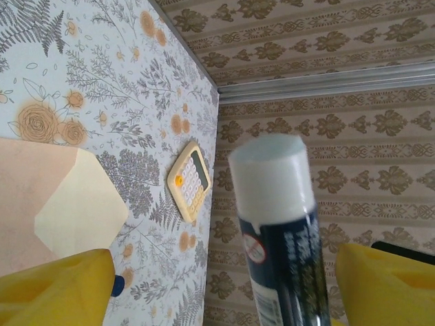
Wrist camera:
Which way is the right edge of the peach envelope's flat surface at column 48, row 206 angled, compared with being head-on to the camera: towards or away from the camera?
away
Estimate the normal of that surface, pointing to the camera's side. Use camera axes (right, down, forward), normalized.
x=0.94, y=-0.02, z=-0.35
